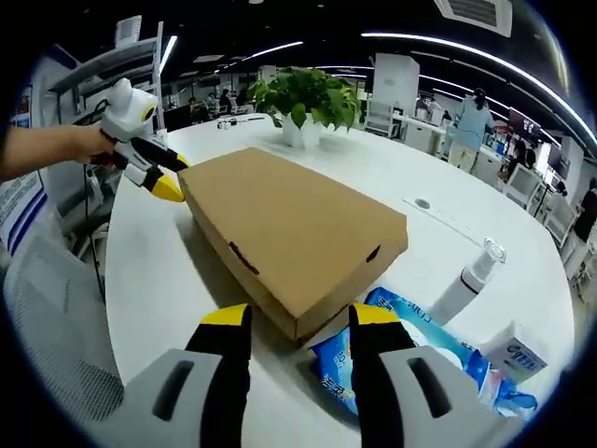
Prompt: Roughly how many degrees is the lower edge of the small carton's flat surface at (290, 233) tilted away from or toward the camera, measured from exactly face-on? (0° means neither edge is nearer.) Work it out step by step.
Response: Normal (right, down, forward): [0.00, -0.78, -0.63]
Result: toward the camera by 48°

